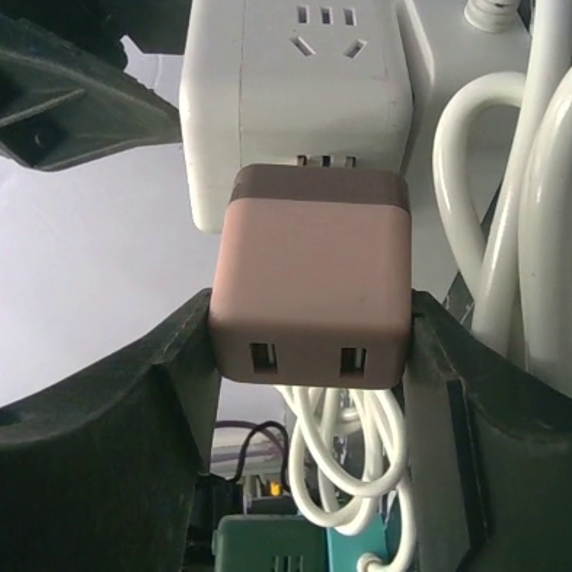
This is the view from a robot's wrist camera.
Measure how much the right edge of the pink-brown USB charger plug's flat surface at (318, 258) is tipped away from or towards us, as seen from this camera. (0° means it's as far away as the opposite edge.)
0°.

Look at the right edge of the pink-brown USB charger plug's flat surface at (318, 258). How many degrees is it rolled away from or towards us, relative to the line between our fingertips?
Away by 2°.

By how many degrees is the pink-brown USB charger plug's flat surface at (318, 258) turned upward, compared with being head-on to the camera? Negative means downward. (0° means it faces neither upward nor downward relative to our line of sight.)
34

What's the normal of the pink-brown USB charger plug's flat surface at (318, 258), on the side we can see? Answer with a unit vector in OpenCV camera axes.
x=-0.04, y=-0.52, z=-0.86

